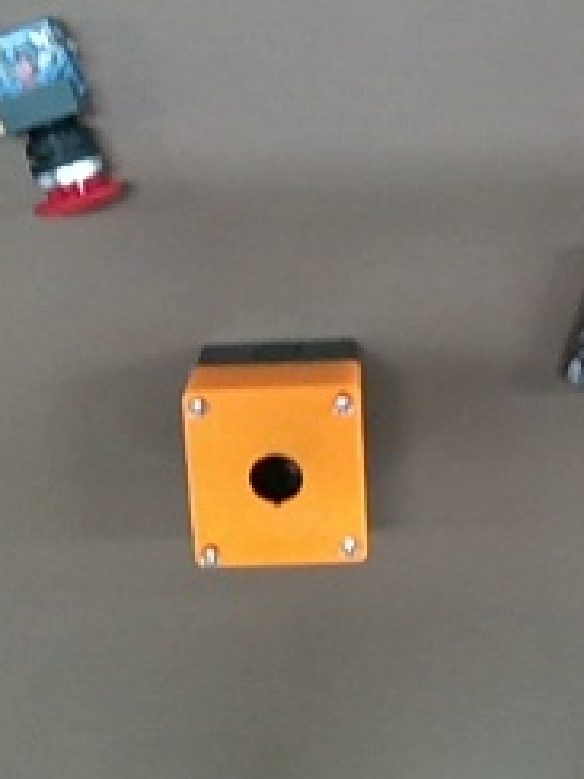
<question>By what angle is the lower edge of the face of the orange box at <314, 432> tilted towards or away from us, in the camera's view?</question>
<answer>21 degrees away from us</answer>
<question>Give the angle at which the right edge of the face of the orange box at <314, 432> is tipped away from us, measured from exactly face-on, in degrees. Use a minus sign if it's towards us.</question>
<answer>-2</answer>
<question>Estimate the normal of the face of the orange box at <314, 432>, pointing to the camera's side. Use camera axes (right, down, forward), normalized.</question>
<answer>(-0.06, 0.33, -0.94)</answer>
